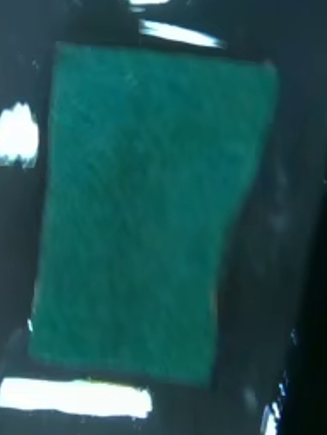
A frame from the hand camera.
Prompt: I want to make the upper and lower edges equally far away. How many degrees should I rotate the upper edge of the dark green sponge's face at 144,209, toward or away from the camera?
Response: Turn it away from the camera by 16 degrees

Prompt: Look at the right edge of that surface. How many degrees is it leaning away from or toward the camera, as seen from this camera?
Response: Away from the camera by 1 degree

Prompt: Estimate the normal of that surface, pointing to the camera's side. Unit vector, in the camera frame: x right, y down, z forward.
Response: [0.05, 0.29, -0.96]

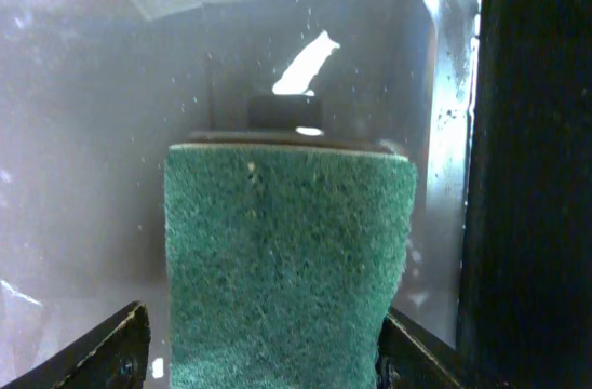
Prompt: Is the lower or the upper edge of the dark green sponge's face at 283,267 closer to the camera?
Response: The upper edge

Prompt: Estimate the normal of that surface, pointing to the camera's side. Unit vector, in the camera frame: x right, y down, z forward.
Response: [0.04, 0.19, -0.98]

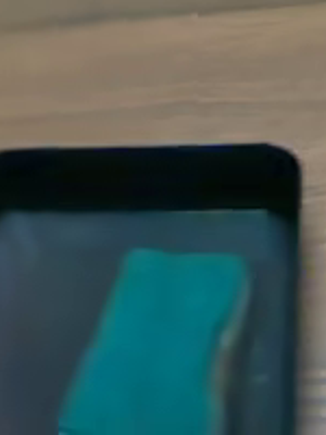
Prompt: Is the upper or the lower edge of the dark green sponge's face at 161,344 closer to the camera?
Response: The lower edge

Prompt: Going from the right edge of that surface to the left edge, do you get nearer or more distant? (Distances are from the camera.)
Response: More distant

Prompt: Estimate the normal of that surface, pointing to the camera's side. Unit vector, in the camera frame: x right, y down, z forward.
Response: [-0.12, -0.76, -0.64]

